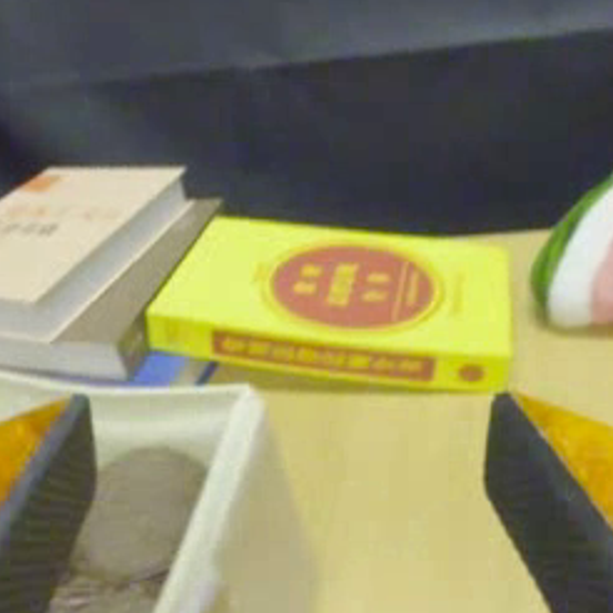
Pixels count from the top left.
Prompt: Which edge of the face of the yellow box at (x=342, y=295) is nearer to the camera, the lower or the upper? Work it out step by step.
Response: Normal (right, down, forward): [0.03, -0.76, -0.65]
Result: the lower edge

